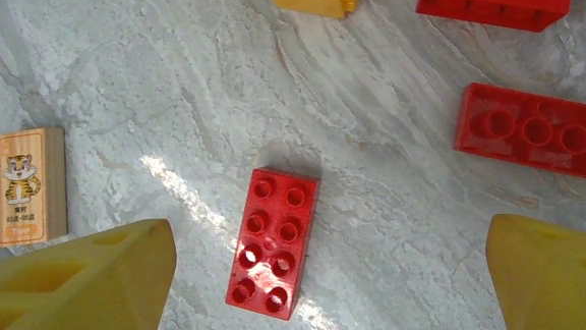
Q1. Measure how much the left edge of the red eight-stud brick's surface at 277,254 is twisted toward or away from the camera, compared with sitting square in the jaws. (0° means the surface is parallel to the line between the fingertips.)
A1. 8° away.

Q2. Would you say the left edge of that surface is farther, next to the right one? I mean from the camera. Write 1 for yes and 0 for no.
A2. 1

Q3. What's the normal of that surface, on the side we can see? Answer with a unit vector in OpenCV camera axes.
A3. [-0.24, 0.07, -0.97]

